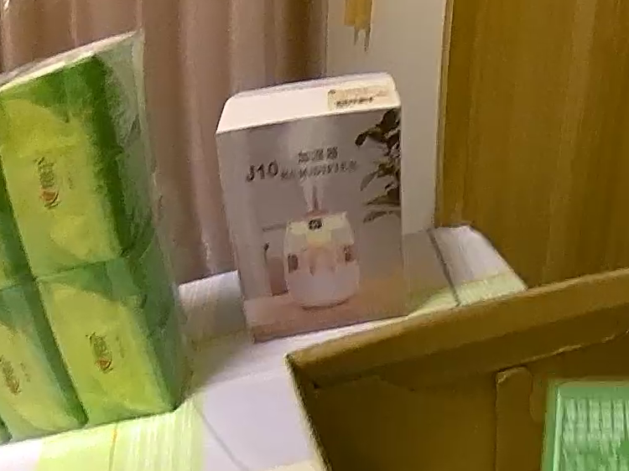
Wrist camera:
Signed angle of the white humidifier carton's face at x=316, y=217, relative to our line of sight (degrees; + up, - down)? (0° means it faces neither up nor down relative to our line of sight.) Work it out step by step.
Normal (right, down, forward): [0.03, 0.41, -0.91]
Result: -22
